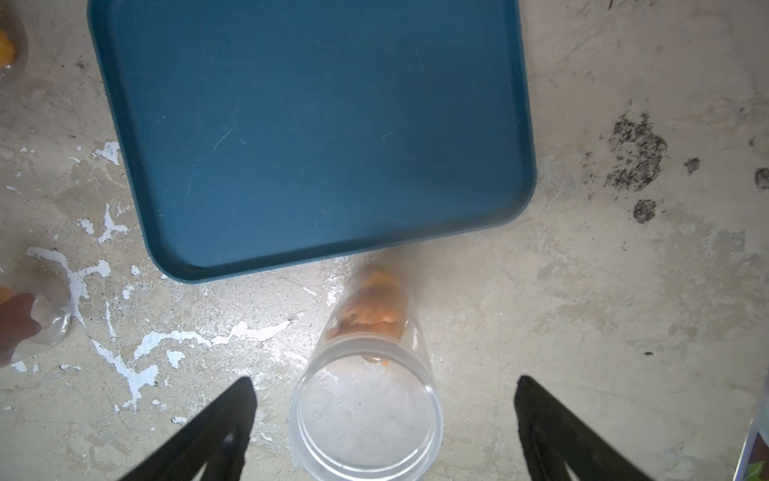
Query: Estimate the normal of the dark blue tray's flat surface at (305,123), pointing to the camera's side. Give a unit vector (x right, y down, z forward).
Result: [-0.01, 0.11, -0.99]
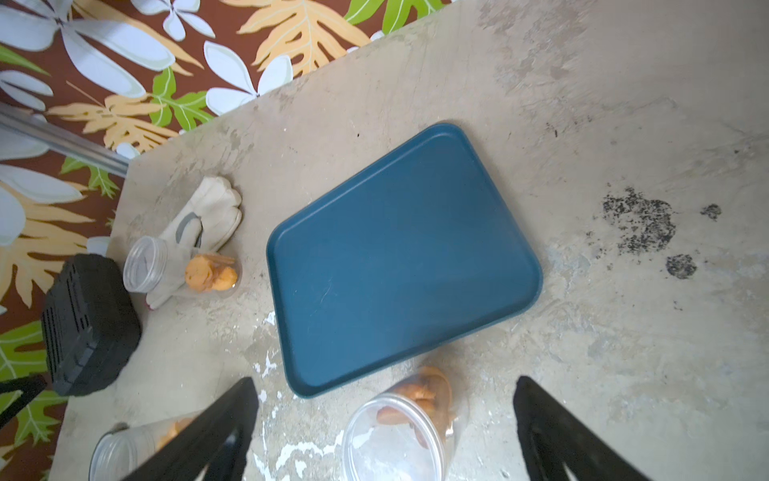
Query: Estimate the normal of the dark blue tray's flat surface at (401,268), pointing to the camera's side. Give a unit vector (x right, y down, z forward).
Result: [-0.41, -0.25, -0.88]
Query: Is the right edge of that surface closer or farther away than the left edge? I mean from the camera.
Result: closer
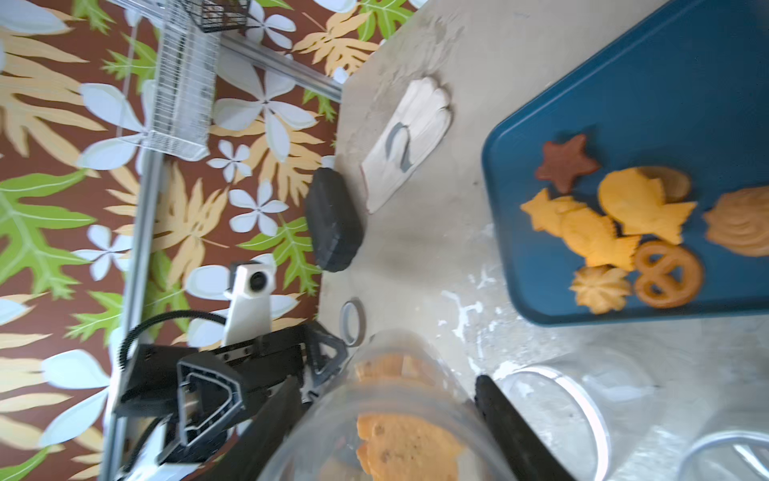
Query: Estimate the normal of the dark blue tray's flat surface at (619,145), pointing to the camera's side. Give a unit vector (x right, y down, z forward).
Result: [-0.83, -0.10, -0.55]
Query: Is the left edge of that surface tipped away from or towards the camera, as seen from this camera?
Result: away
